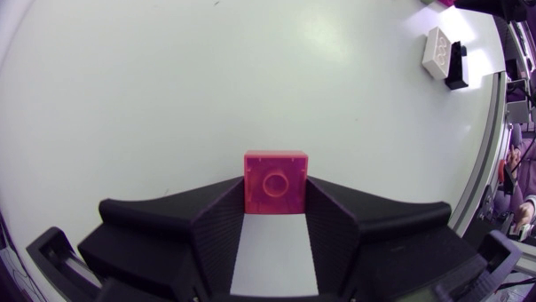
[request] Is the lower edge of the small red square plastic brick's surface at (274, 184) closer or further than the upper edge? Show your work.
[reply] Normal (right, down, forward): (-0.01, 0.20, -0.98)
Result: Further.
